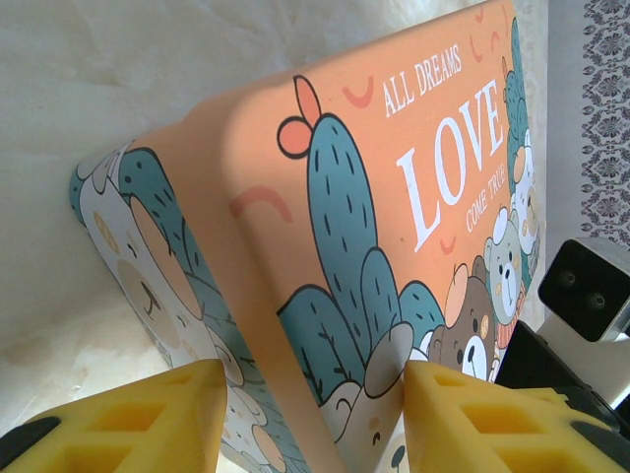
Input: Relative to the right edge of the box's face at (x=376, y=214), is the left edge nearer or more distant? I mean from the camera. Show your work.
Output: Normal (right, down, forward): [0.75, 0.02, -0.66]
Result: nearer
